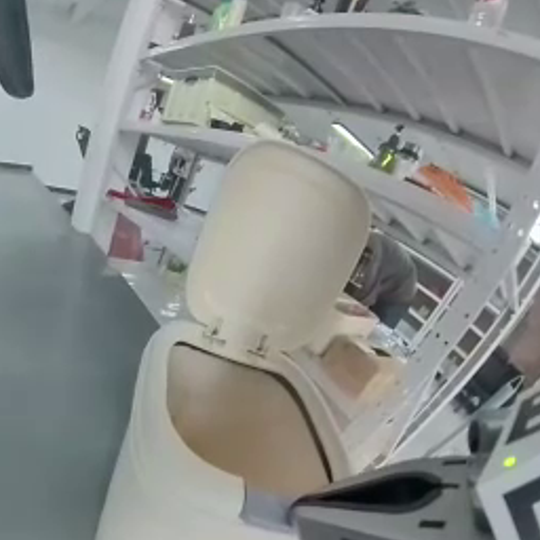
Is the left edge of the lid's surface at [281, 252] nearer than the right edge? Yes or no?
Yes
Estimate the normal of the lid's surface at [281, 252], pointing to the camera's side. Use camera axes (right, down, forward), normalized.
[0.28, 0.21, -0.94]
